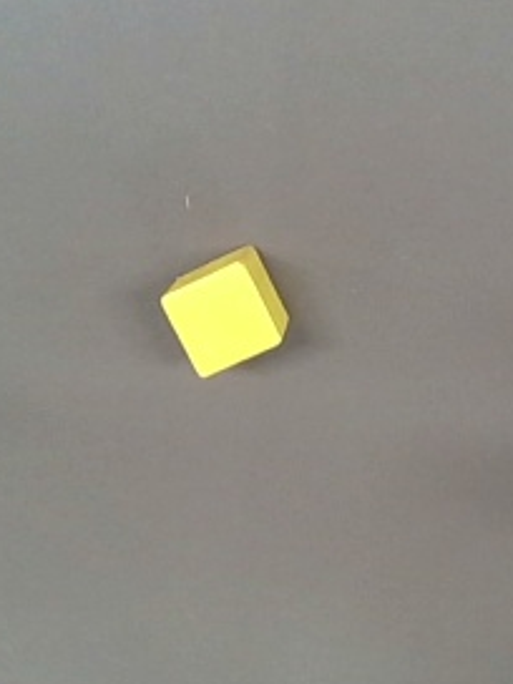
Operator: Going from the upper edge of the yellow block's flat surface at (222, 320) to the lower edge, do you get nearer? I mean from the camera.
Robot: No.
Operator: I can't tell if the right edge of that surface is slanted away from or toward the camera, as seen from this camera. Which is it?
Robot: Toward.
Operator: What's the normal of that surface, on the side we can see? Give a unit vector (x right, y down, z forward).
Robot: [-0.12, 0.24, -0.96]
